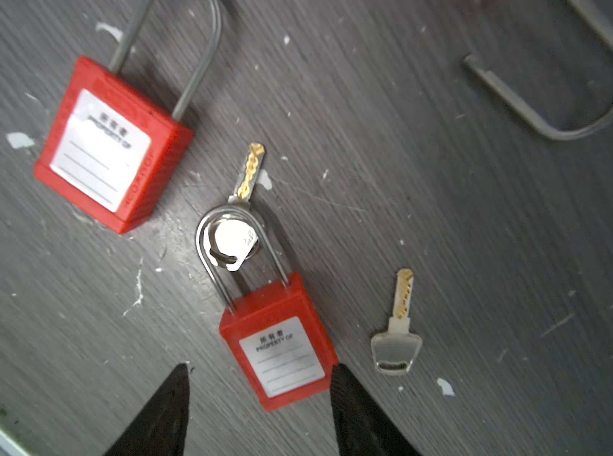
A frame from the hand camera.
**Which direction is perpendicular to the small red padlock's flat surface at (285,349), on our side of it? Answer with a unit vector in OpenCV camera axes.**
[0.11, 0.24, -0.96]

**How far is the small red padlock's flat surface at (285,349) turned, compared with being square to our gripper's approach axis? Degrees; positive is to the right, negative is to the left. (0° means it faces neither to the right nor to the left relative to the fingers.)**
-4

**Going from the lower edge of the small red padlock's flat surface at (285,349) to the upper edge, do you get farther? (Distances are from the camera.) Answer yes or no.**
No

